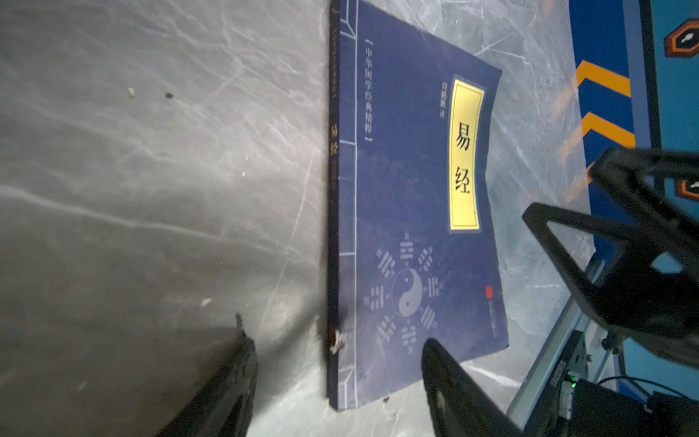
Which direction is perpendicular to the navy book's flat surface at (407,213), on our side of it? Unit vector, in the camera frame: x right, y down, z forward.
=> x=0.55, y=-0.01, z=-0.84
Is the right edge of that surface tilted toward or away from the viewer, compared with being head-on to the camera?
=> Away
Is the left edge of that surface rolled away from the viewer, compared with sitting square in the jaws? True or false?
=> False
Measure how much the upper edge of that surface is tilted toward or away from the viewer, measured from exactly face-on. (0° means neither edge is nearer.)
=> Away by 2 deg
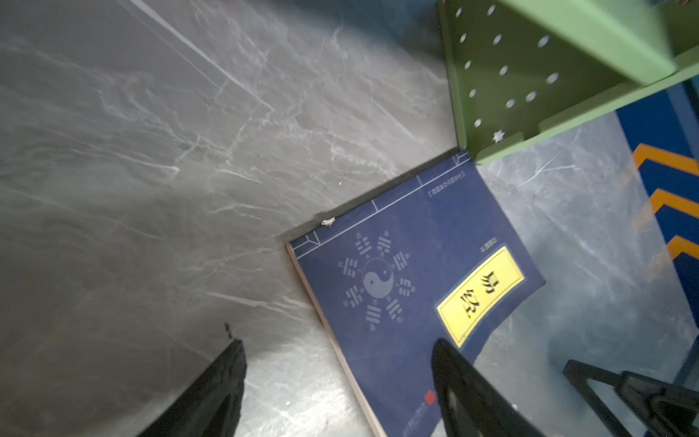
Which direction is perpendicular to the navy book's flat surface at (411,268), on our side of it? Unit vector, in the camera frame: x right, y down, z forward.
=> x=0.41, y=-0.18, z=-0.90
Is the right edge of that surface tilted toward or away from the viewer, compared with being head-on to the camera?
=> Away
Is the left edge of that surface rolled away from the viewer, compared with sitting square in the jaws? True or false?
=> False
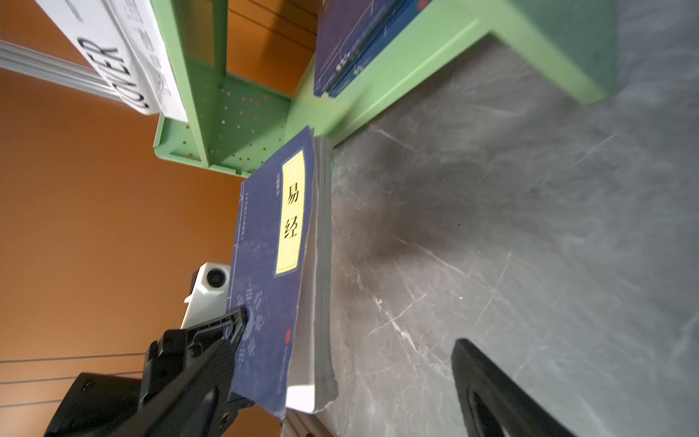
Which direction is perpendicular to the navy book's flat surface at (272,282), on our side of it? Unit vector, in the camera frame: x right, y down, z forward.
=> x=-0.68, y=-0.25, z=-0.69
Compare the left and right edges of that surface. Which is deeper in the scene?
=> Left
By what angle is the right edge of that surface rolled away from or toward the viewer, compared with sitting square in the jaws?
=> Toward by 45 deg
